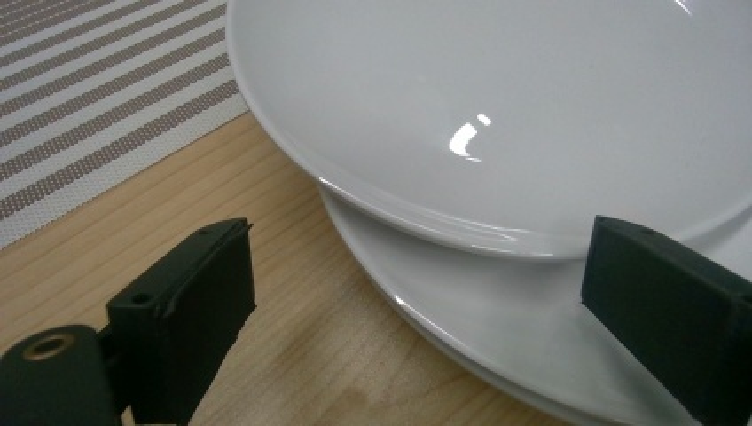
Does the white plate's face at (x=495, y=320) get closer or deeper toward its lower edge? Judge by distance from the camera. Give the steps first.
Normal (right, down, forward): (0.10, -0.55, -0.83)
Result: Closer
